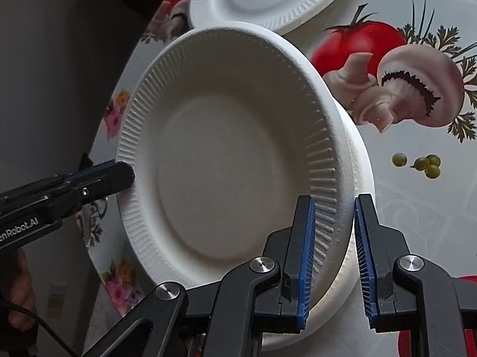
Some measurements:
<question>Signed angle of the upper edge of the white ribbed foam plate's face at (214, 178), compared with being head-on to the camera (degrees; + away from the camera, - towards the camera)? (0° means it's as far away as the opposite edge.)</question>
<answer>-4</answer>
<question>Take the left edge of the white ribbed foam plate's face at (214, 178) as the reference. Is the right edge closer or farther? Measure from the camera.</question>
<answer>closer</answer>
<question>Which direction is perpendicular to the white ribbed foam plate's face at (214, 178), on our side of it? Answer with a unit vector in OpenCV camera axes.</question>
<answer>x=-0.59, y=0.06, z=-0.81</answer>
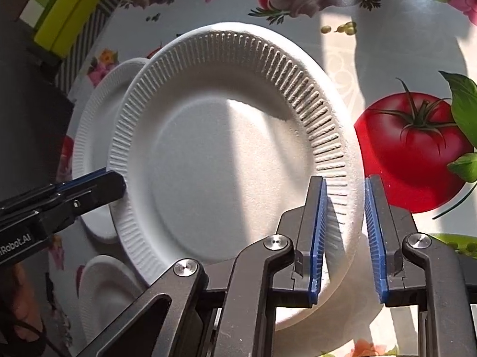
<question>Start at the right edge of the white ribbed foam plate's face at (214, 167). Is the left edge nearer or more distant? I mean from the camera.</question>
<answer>more distant</answer>
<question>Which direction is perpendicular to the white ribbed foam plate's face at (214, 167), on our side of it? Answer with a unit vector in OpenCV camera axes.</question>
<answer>x=-0.53, y=0.02, z=-0.85</answer>
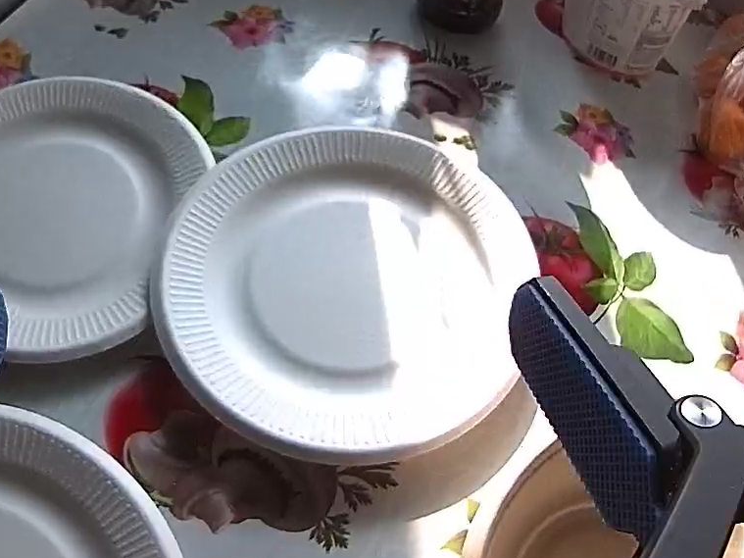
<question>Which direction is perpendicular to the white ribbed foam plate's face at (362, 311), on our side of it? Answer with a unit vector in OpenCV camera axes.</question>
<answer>x=0.15, y=-0.52, z=-0.84</answer>
